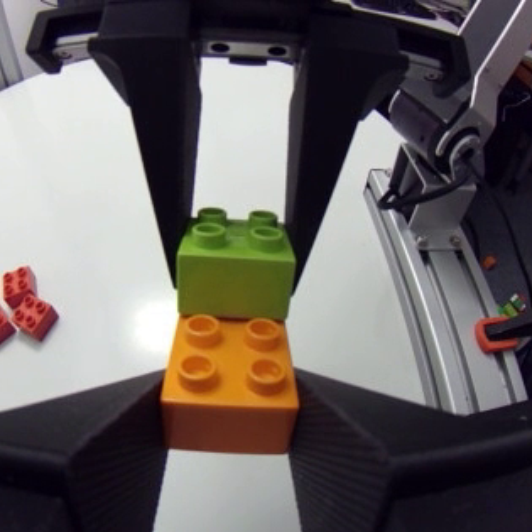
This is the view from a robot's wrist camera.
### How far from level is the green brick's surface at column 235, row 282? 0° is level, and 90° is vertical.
61°

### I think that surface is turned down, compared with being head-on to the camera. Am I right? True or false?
true

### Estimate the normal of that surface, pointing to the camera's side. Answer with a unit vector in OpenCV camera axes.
[0.05, 0.39, -0.92]

